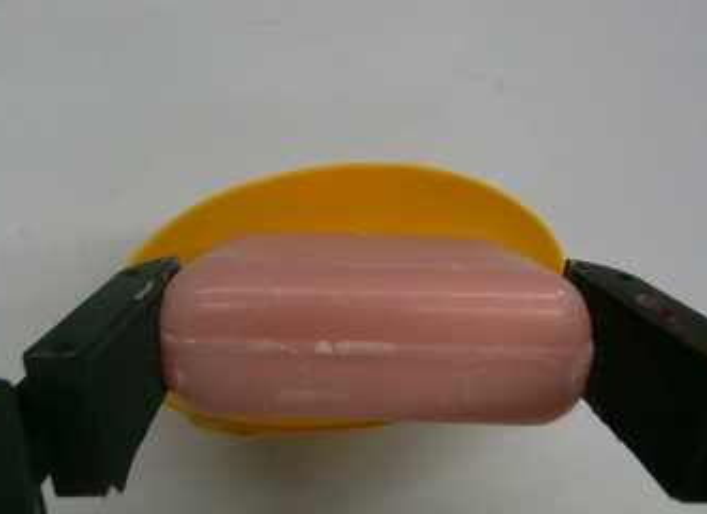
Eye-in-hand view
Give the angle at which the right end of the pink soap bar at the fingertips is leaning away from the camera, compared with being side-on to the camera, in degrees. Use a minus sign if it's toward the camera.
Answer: 6
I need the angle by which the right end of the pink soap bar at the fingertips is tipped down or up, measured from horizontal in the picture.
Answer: 0°.
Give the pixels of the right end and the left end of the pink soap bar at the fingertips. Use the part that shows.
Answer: x=590, y=345 and x=159, y=345
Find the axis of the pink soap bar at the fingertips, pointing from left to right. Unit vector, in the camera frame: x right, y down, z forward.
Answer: [1.00, 0.00, 0.05]
